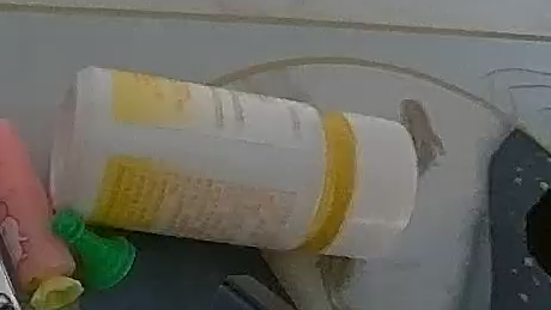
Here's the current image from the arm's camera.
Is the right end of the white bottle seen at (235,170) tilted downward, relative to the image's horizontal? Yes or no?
yes
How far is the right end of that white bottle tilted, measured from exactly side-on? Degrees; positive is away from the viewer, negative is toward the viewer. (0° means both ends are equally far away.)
22
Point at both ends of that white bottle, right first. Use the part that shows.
(415,202) and (54,135)
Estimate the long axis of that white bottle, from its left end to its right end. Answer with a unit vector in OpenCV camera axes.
(0.90, 0.17, 0.40)
